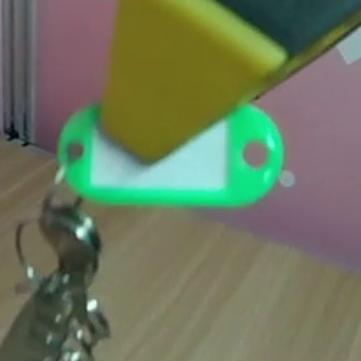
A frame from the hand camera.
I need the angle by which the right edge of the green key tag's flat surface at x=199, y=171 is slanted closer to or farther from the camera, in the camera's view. 3° closer to the camera
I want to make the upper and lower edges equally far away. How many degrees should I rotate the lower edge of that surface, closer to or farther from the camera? Turn it 2° closer to the camera
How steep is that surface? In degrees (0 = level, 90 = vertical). 64°
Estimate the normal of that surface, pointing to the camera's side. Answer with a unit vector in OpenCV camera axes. [-0.09, 0.06, -0.99]
